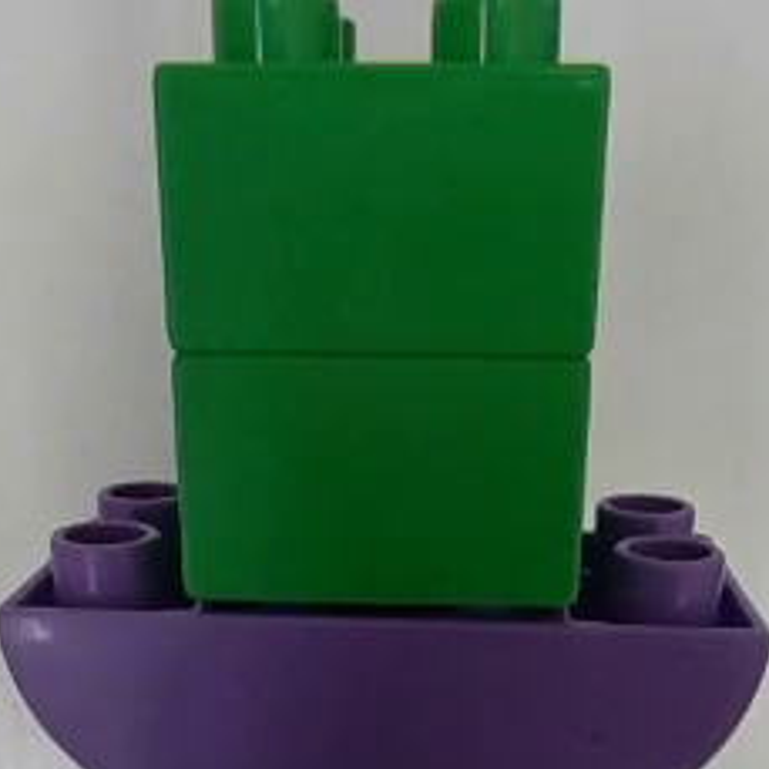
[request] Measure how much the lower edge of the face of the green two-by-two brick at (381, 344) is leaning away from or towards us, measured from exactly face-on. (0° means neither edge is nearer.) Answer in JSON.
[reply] {"direction": "away", "degrees": 4}
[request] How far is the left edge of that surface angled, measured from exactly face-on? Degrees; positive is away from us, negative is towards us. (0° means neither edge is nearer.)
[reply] 4
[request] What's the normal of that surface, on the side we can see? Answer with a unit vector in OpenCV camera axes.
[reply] x=-0.07, y=0.10, z=-0.99
